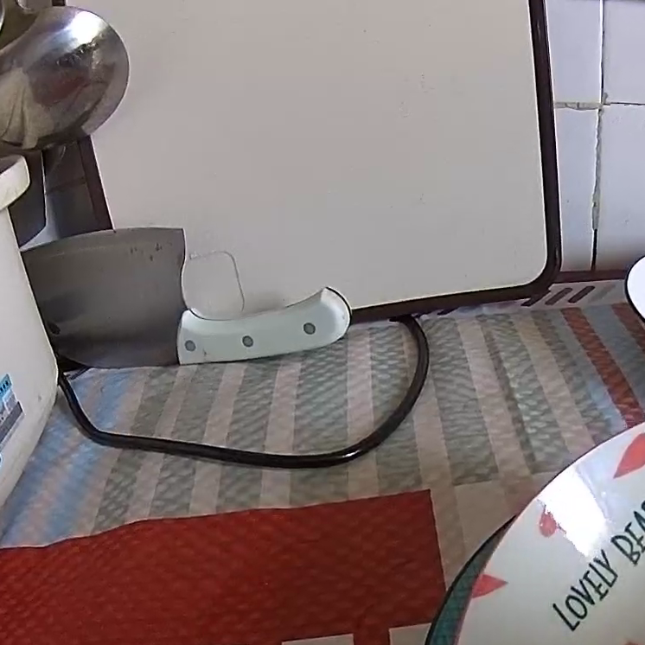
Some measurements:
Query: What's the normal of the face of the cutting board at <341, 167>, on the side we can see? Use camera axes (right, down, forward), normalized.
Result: [-0.05, 0.35, -0.93]
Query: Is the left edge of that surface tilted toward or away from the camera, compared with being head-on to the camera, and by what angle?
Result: away from the camera by 2 degrees
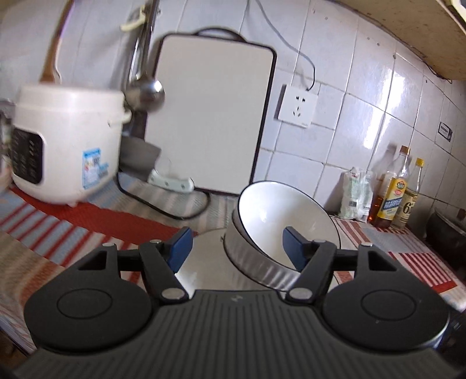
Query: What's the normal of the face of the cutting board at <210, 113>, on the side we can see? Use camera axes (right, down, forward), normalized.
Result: [0.04, 0.30, -0.95]
